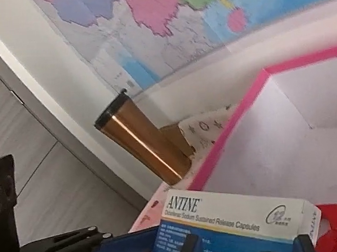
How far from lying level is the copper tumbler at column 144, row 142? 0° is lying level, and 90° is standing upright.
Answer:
86°
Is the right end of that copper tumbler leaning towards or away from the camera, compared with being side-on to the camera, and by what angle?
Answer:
Away by 17°
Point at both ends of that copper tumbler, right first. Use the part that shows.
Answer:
column 182, row 177 and column 107, row 106
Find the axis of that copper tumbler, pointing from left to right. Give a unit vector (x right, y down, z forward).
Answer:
(0.67, 0.68, 0.30)
